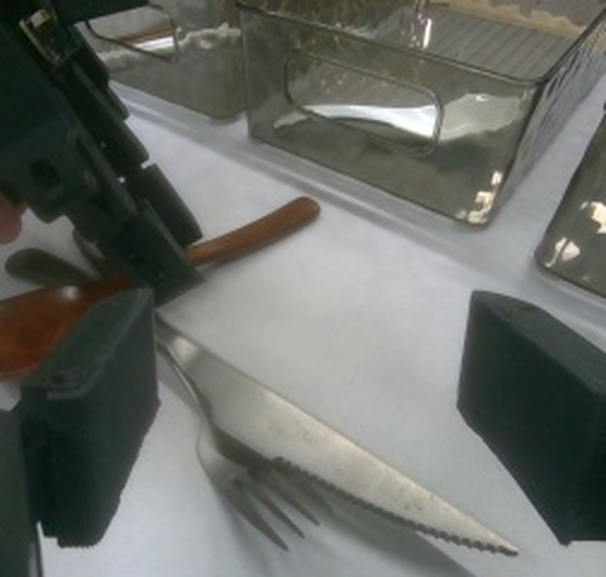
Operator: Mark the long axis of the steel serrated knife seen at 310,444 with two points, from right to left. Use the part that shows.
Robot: 509,571 and 143,337
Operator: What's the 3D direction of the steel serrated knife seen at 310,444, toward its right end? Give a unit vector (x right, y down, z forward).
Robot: x=0.82, y=0.40, z=-0.41
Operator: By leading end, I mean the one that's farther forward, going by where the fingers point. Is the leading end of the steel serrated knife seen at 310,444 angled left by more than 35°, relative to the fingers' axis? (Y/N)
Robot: Y
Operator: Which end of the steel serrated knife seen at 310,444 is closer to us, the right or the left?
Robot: Right.
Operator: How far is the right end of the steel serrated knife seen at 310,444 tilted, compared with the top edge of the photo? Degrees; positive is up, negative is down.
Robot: -33
